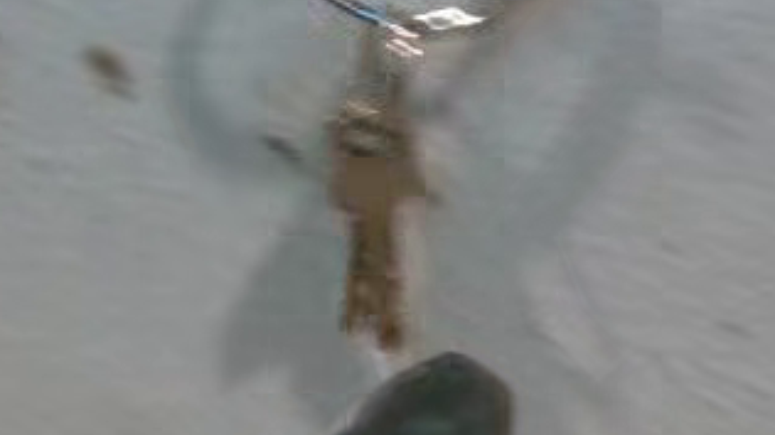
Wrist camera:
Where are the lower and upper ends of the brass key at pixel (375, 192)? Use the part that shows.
(372, 350) and (378, 28)
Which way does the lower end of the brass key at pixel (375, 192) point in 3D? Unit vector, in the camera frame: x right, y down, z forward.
[-0.04, 0.96, 0.28]
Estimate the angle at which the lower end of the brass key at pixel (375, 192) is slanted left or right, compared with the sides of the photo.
Left by 1°
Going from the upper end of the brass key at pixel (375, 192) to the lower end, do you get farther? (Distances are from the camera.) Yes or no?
Yes
